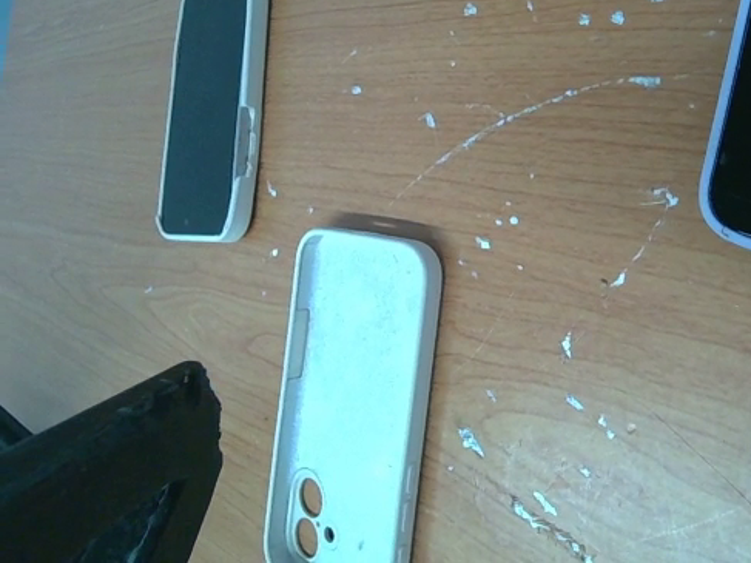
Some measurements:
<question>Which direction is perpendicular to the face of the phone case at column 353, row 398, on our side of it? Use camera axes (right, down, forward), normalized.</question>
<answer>[-0.73, 0.02, -0.69]</answer>
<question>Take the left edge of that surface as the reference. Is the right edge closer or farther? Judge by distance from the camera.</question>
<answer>closer</answer>
